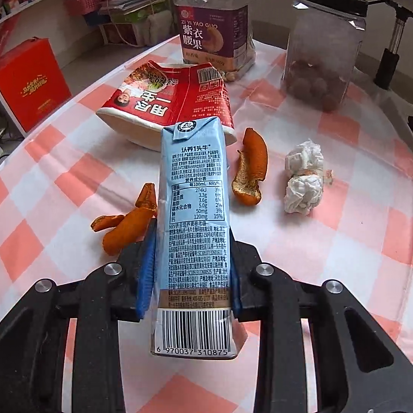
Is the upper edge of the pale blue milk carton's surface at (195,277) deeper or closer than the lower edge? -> Deeper
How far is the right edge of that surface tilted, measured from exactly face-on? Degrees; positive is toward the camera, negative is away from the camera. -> 10
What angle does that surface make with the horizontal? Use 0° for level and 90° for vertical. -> 6°
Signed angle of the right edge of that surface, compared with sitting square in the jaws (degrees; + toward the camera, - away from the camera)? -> 11
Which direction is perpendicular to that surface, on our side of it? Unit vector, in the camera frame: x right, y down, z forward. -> [-0.14, -0.44, -0.89]
